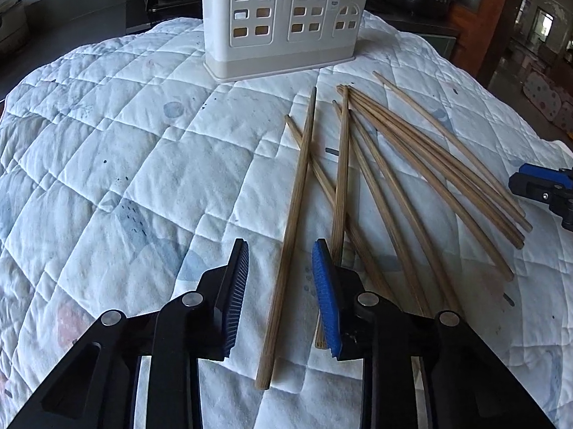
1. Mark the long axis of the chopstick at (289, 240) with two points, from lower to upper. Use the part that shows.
(259, 389) and (314, 87)
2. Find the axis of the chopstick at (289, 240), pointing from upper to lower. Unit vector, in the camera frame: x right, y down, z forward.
[-0.16, 0.82, -0.55]
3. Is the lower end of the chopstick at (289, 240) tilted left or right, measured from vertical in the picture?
left
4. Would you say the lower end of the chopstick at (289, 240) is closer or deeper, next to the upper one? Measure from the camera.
closer
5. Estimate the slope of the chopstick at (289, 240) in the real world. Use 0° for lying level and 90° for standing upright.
0 degrees
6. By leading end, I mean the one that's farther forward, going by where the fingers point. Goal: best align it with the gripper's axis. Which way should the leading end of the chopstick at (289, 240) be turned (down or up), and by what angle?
turn it down by 34 degrees
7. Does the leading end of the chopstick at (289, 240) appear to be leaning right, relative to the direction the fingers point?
yes
